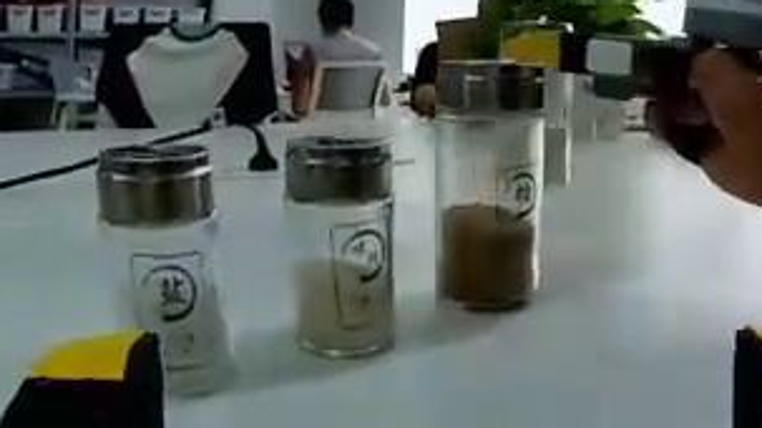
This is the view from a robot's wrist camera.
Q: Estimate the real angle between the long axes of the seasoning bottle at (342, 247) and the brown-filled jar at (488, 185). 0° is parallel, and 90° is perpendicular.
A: 5°
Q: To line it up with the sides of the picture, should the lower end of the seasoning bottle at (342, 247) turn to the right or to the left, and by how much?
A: 0°
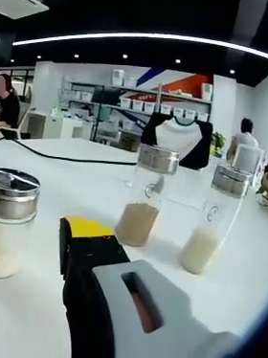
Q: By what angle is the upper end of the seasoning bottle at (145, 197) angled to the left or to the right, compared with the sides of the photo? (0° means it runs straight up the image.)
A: to the right by 19°
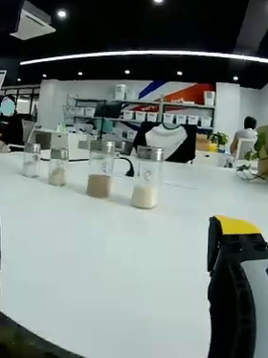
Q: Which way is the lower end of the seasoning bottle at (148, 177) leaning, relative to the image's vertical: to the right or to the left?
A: to the left
